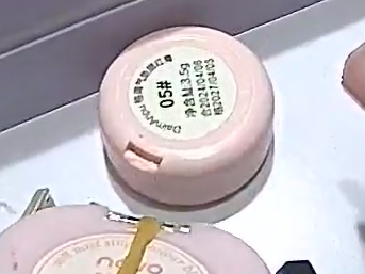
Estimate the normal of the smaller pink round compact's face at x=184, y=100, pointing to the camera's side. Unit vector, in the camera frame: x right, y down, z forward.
(-0.03, -0.44, -0.90)
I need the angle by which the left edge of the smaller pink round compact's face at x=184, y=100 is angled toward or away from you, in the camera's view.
2° away
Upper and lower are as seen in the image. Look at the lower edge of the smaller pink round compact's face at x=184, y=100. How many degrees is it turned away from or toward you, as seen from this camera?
29° toward
